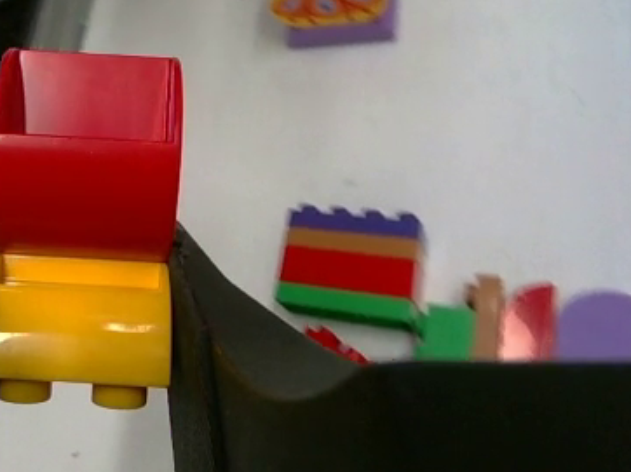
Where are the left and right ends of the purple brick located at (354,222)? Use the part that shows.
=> (290,216) and (421,228)
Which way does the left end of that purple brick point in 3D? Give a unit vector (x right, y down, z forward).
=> [-0.96, -0.09, 0.25]
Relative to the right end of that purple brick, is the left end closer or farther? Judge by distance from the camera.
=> farther
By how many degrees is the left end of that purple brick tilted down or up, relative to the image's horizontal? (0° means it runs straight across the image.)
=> up by 5°
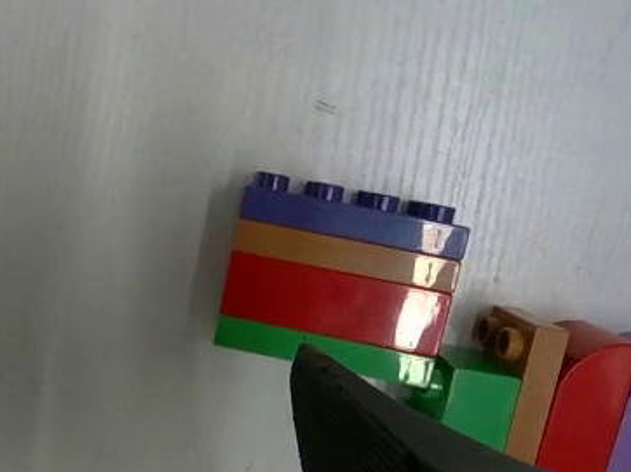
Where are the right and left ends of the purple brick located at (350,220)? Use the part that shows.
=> (466,245) and (242,197)
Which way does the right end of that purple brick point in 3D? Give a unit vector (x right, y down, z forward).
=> [0.97, 0.22, 0.14]
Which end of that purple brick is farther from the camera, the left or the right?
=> right
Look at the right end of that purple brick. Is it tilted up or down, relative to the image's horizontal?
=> down
